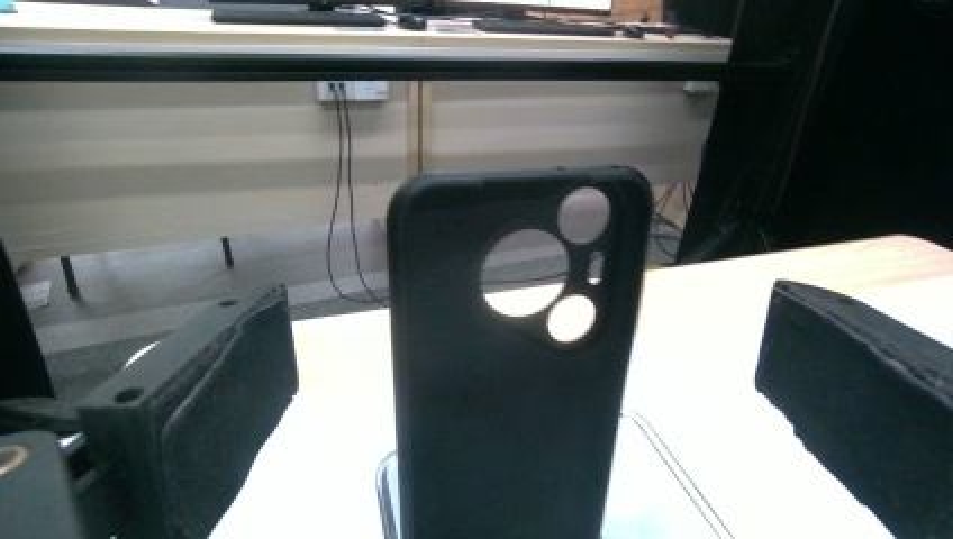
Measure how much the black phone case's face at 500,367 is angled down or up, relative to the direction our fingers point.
1° down

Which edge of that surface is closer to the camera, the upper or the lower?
the upper edge

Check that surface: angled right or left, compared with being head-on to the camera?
right

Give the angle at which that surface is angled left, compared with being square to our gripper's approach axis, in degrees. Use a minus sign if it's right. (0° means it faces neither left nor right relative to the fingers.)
-19

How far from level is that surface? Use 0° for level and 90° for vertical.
74°

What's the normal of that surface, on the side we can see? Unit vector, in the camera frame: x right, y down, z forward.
[0.32, 0.32, -0.89]

